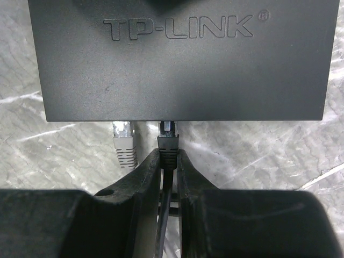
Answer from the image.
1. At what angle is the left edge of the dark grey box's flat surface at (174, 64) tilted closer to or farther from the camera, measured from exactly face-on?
3 degrees farther from the camera.
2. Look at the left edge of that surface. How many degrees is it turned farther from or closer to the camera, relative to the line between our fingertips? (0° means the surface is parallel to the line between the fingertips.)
2 degrees farther from the camera.
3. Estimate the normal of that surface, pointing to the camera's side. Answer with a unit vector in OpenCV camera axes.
x=-0.07, y=0.25, z=-0.97
